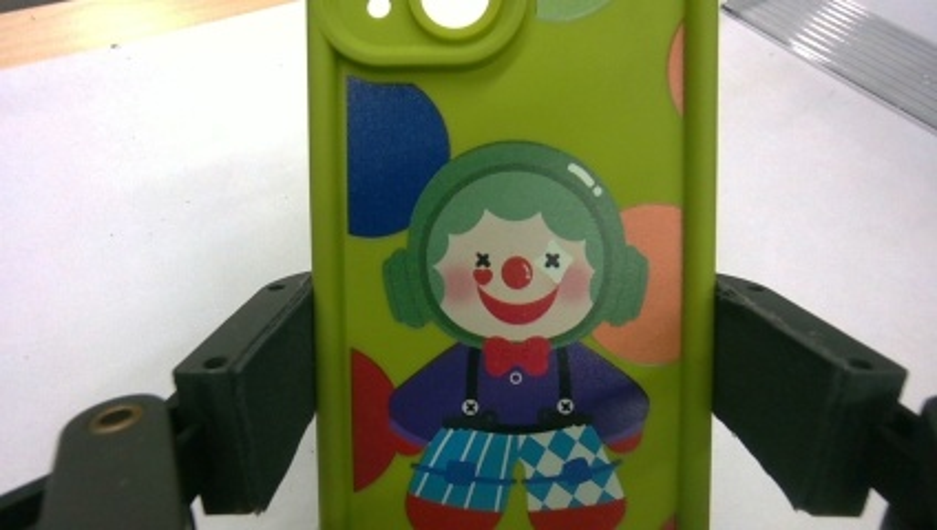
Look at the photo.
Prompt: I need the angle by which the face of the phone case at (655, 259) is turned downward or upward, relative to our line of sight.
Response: Down by 7 degrees

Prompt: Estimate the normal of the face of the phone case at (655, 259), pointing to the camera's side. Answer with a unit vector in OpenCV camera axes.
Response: [0.02, 0.13, -0.99]

